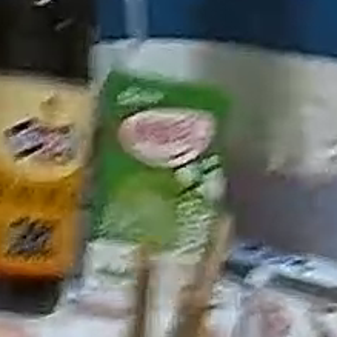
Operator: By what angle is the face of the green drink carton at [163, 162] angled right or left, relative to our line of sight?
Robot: Right by 5 degrees.
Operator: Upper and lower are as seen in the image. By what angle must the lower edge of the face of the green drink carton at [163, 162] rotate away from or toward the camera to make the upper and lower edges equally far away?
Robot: Turn it toward the camera by 5 degrees.
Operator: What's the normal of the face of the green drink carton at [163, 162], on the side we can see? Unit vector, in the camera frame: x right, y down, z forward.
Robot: [0.09, 0.09, -0.99]
